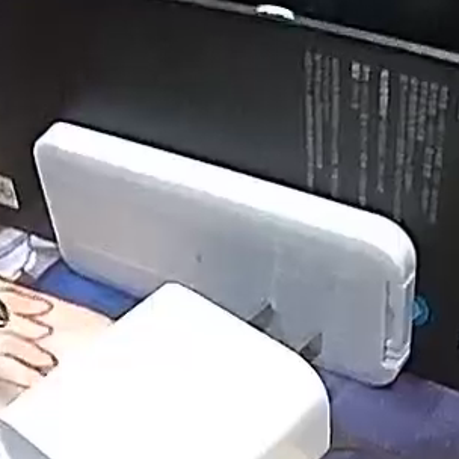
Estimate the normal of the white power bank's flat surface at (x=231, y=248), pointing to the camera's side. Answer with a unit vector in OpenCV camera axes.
(-0.53, 0.55, -0.65)
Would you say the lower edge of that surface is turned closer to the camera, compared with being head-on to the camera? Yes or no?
No
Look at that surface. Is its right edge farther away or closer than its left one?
Closer
